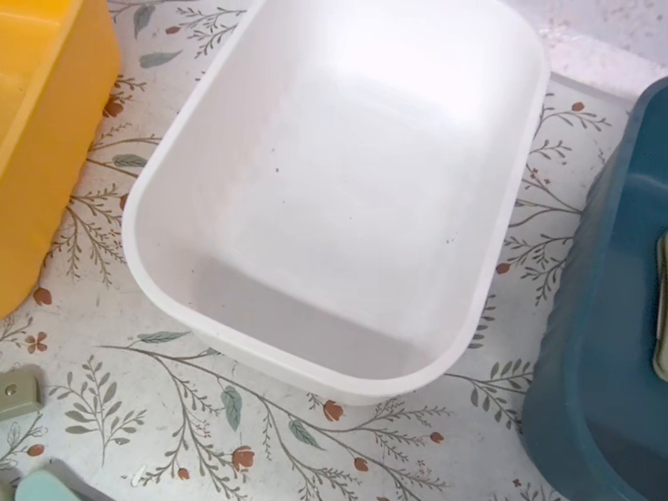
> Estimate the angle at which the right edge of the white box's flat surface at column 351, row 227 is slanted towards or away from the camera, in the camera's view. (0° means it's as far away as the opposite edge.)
Away from the camera by 8°
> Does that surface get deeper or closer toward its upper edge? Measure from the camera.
Deeper
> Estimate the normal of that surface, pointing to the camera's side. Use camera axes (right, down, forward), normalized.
(0.08, -0.55, -0.83)
